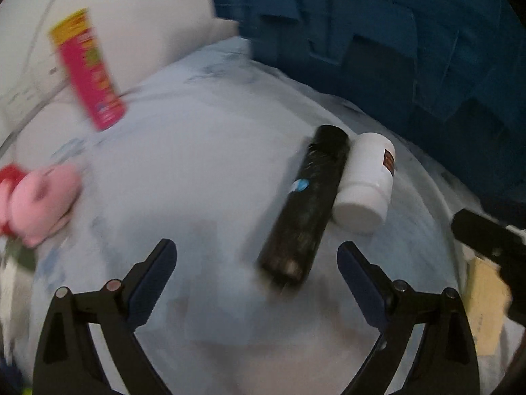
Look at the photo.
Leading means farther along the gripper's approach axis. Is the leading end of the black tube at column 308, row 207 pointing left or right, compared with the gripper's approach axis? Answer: right
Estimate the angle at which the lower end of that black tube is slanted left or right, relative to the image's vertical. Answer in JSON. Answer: {"direction": "left", "degrees": 21}
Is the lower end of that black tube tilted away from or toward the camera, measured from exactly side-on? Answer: toward
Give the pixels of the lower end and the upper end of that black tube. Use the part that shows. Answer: column 274, row 284 and column 335, row 126
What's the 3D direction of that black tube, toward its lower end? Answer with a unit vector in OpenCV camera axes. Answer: x=-0.42, y=0.76, z=-0.49
